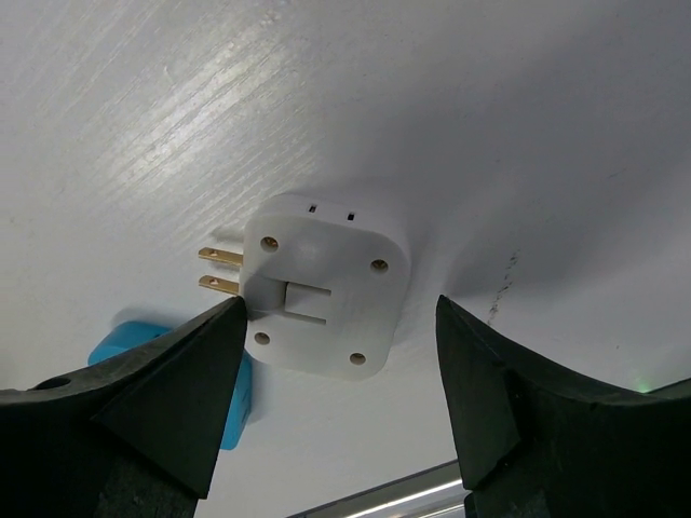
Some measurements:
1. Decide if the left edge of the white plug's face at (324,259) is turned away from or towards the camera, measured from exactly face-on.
Away
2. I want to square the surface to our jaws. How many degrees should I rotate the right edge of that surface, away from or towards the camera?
Turn it away from the camera by 6 degrees
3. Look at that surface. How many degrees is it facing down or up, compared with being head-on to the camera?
Down by 27 degrees
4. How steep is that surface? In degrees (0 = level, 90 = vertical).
2 degrees
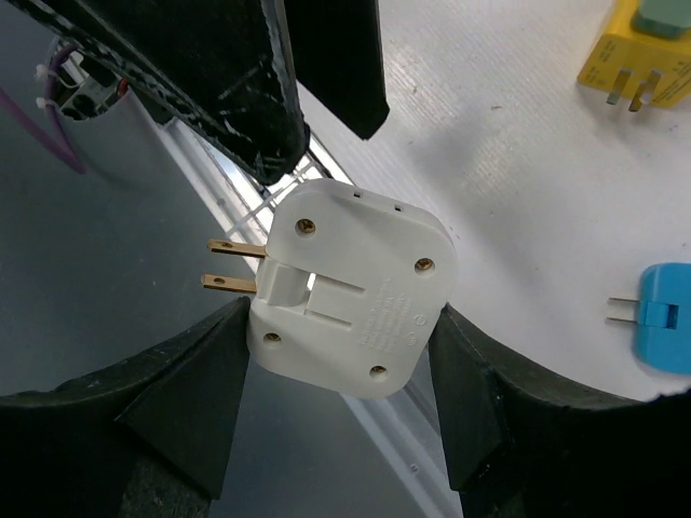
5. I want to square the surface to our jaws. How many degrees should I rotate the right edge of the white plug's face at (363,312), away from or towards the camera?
Turn it away from the camera by 2 degrees
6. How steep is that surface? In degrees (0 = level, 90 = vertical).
27 degrees
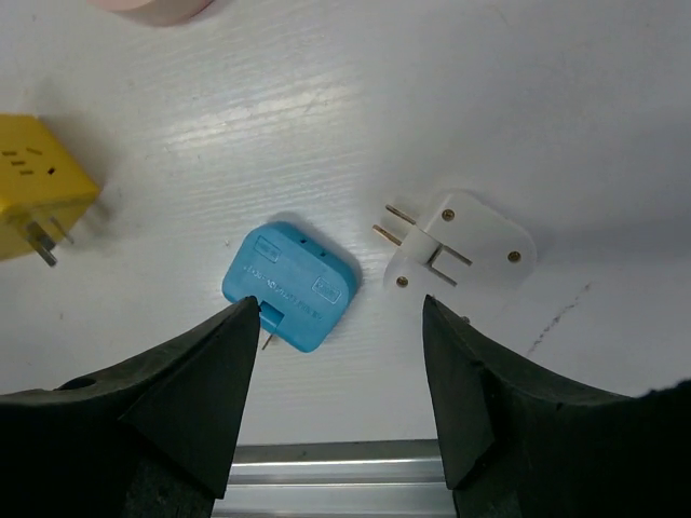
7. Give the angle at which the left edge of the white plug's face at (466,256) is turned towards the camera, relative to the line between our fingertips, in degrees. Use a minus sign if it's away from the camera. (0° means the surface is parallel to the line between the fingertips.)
-14
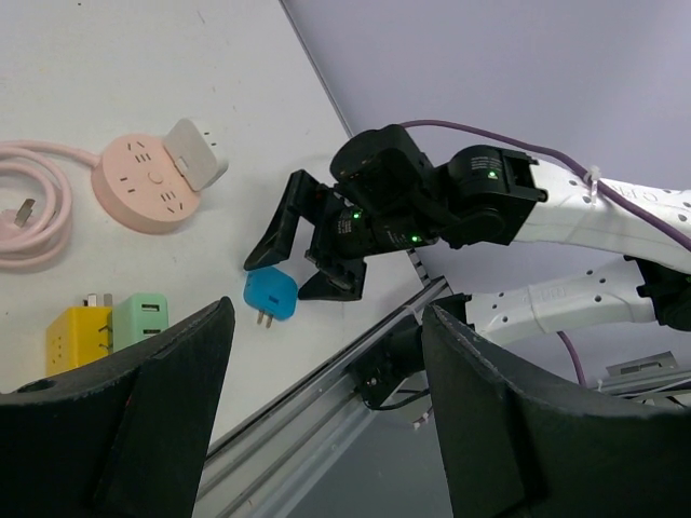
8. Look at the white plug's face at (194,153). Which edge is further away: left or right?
Left
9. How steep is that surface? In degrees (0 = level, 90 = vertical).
88 degrees
